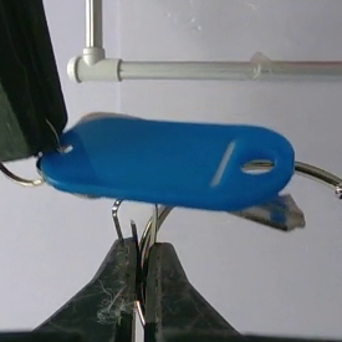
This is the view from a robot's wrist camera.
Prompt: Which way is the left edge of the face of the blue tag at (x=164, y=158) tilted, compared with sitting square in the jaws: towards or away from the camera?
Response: Away from the camera

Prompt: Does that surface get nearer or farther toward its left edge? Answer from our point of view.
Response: Farther

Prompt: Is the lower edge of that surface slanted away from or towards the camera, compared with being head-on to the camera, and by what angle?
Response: Towards the camera by 42 degrees

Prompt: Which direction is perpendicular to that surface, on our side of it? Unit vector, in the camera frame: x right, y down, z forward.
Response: x=-0.13, y=-0.65, z=-0.75

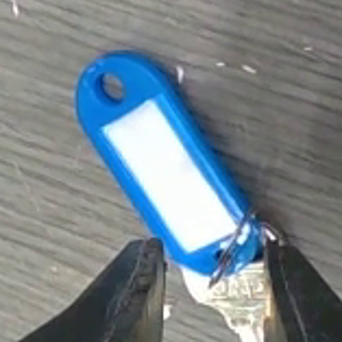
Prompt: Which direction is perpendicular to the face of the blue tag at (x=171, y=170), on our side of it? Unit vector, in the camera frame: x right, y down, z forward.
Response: x=-0.37, y=0.41, z=-0.83

